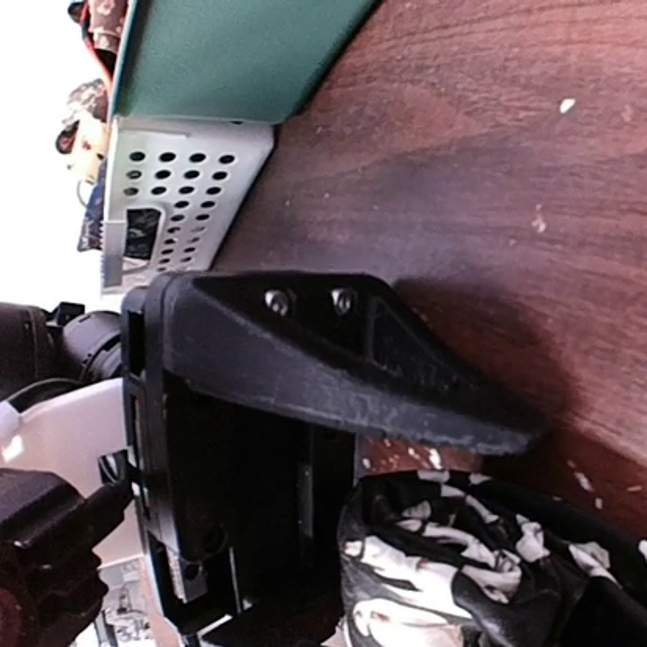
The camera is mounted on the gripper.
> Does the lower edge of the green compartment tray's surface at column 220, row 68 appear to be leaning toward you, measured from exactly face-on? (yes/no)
no
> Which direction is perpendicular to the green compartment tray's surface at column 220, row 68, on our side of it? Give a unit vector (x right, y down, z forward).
(0.20, 0.95, -0.24)
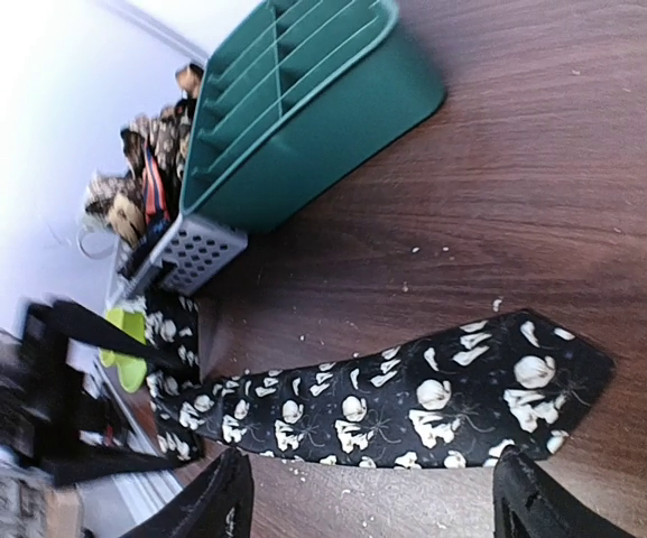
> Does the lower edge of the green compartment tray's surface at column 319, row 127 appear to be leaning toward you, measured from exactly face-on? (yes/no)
no
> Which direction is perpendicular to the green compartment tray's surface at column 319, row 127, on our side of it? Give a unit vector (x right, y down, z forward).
(0.22, 0.86, -0.45)
